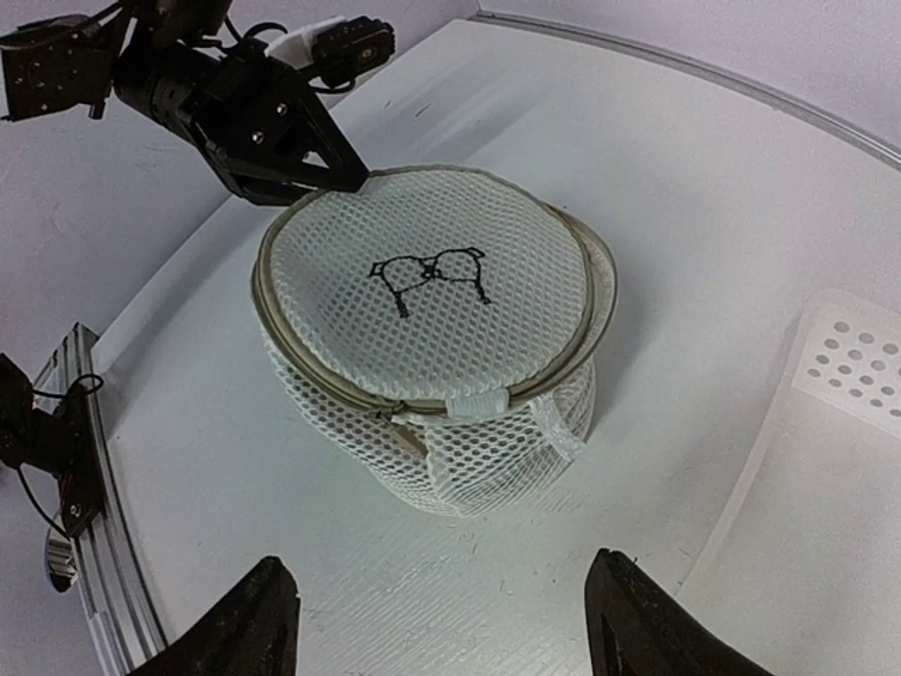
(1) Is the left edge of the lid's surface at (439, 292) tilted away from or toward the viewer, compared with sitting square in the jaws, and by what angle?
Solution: toward by 1°
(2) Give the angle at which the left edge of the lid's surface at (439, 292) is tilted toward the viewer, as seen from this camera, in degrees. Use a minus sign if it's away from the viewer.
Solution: 1
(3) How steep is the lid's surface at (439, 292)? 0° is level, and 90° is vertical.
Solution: 22°
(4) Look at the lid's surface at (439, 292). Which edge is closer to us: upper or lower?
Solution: lower
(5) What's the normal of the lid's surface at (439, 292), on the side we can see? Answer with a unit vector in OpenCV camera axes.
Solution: (0.03, -0.56, -0.83)
